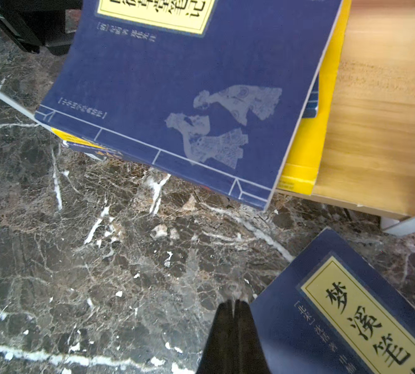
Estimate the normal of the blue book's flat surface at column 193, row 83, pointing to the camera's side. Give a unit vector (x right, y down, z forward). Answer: [-0.34, -0.21, -0.92]
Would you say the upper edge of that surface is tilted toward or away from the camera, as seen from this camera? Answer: away
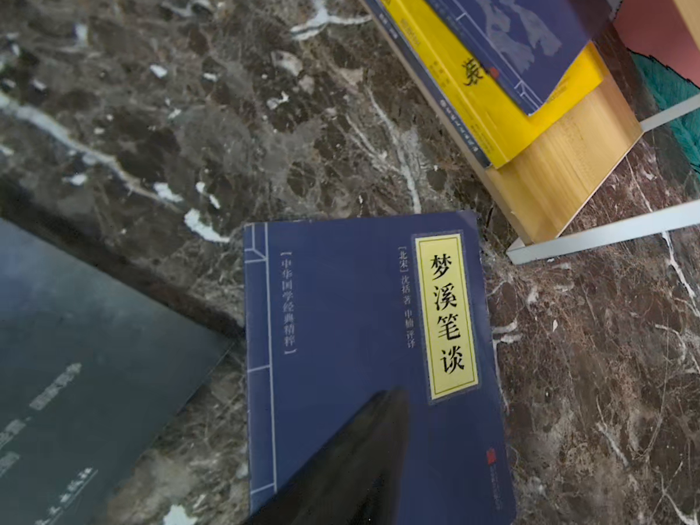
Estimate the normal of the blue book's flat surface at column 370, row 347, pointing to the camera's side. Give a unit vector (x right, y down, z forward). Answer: [0.18, -0.13, -0.98]
